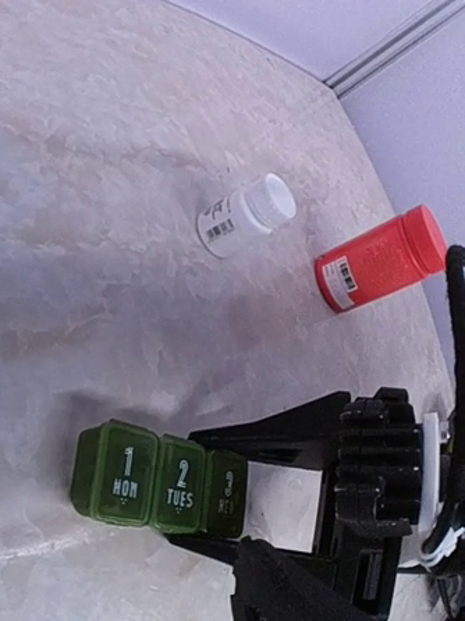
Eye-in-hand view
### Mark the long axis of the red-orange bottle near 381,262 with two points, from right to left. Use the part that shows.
441,231 and 321,292

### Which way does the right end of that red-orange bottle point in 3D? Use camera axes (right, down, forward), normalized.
(0.72, -0.36, -0.59)

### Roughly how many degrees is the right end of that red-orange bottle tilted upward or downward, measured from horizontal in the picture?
upward by 27 degrees

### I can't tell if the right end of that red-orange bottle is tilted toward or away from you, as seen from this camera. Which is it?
toward me

